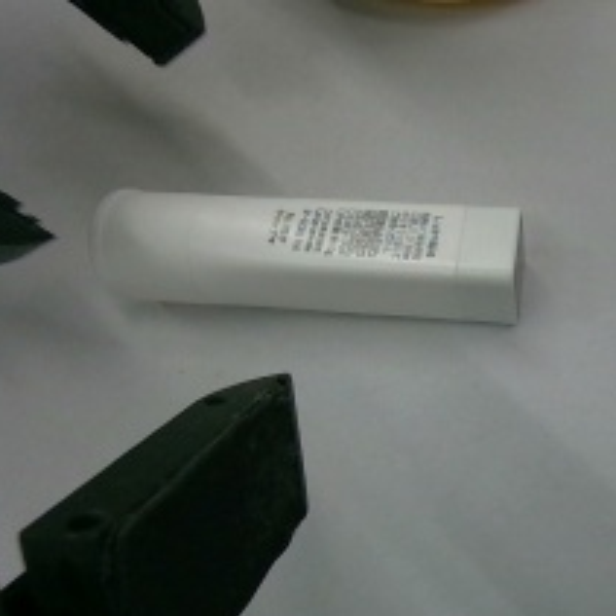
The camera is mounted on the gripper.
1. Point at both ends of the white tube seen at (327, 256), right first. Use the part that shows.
(521, 267) and (92, 244)
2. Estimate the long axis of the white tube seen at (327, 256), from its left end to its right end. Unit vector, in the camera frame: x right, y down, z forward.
x=0.90, y=0.05, z=-0.43
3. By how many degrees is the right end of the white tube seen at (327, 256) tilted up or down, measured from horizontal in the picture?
3° down
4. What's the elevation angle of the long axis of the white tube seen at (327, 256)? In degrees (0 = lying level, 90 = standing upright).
1°
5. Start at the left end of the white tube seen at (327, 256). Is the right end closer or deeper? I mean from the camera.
closer
